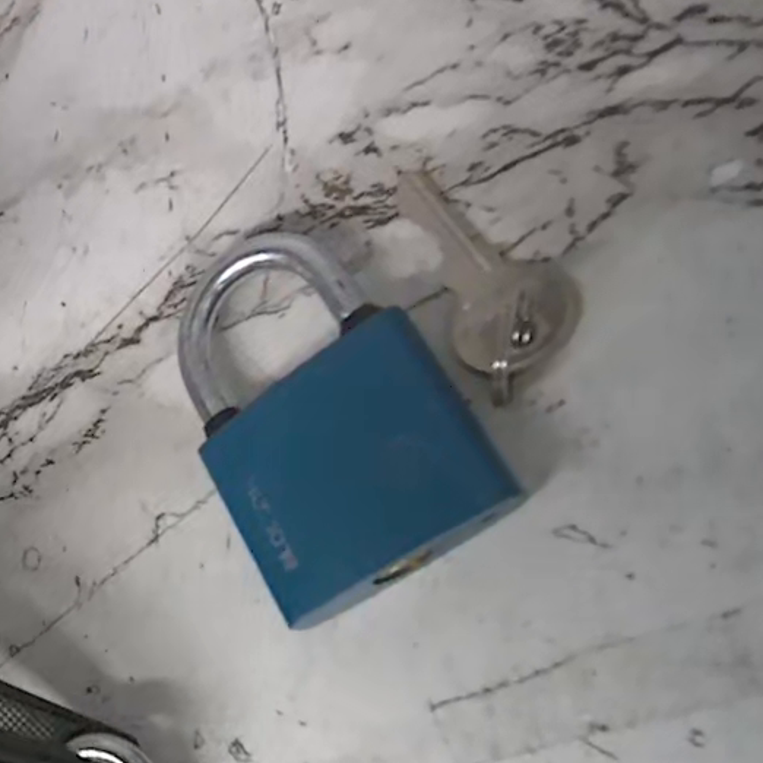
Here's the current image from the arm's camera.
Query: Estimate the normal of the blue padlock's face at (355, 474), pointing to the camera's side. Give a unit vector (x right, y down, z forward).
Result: x=-0.32, y=-0.20, z=-0.93
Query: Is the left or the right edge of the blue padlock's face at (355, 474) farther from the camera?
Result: left
